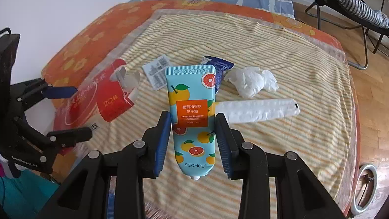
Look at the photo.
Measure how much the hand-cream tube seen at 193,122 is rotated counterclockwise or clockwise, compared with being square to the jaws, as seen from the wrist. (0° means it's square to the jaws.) Counterclockwise by 2°
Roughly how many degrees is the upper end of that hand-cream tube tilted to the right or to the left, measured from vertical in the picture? To the left by 2°
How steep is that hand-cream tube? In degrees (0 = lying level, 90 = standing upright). 48°
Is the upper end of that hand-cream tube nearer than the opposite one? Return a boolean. True
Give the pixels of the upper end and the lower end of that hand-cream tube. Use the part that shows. 191,65 and 194,179
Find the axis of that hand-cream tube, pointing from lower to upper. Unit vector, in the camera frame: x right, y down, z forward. [-0.02, -0.94, -0.35]
